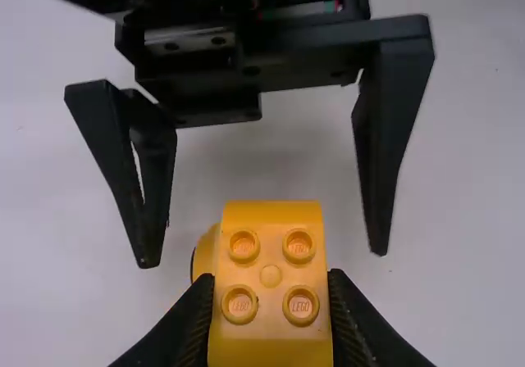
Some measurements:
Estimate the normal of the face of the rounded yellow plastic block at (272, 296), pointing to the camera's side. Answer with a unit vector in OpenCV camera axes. (-0.04, -0.52, -0.85)
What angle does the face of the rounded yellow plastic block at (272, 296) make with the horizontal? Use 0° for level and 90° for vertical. 4 degrees
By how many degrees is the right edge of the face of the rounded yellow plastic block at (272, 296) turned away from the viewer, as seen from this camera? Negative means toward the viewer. -1
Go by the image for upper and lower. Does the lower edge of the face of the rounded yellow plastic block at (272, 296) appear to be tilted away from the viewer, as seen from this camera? No
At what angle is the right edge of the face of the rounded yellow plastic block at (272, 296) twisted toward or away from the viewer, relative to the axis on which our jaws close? 1 degree toward
